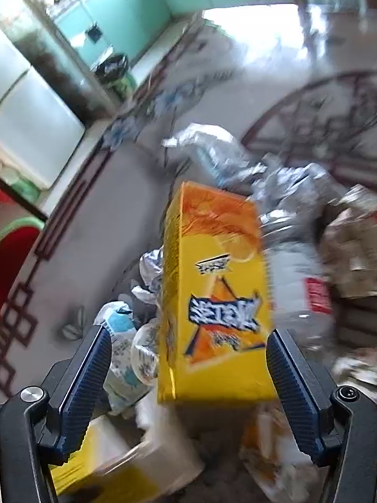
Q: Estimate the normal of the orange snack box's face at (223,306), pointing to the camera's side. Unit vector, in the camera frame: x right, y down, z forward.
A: [0.23, -0.59, -0.78]
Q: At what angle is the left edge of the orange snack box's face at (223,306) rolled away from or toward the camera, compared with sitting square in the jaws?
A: 13° toward the camera
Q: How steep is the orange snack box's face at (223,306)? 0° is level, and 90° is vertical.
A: 37°
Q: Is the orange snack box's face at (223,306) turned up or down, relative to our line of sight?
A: up
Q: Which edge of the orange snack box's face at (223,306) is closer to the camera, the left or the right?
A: the left edge
